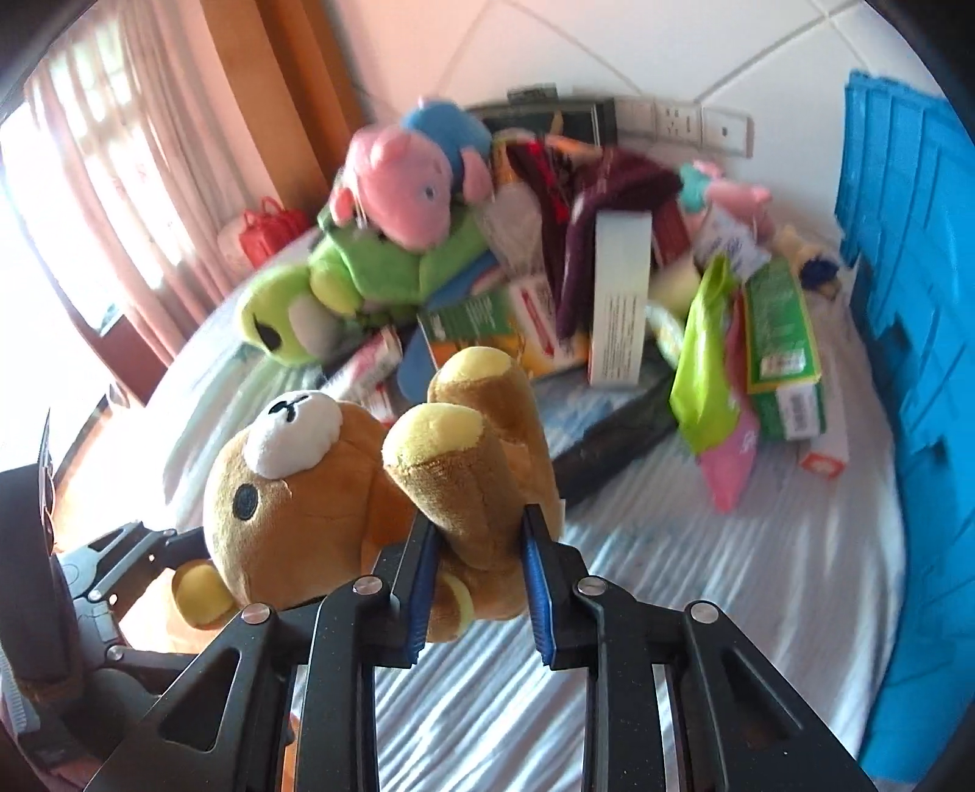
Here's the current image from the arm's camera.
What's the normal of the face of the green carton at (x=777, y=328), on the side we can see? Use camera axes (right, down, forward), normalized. x=-0.62, y=-0.66, z=-0.42
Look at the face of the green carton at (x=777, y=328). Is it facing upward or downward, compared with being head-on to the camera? upward
